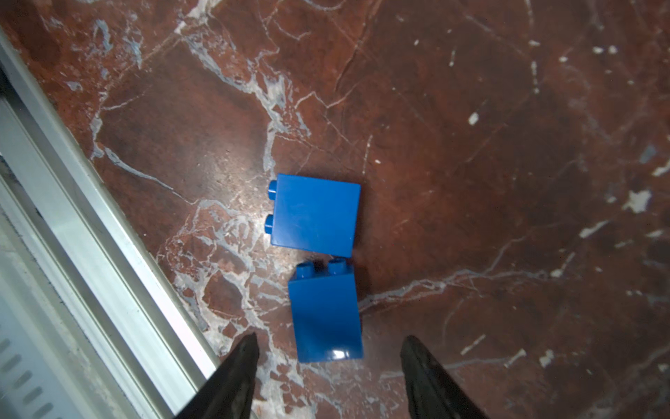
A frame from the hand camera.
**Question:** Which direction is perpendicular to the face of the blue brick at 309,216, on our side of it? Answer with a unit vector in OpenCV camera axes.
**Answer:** (-0.05, 0.07, -1.00)

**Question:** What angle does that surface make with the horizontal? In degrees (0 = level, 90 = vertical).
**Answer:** 0°

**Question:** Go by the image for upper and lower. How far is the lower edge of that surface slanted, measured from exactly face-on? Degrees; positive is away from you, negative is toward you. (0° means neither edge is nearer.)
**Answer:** 5

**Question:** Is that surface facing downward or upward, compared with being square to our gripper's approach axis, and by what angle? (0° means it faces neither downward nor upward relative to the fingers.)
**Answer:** 23° up

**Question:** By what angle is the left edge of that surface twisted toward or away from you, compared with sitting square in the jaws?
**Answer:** 5° away

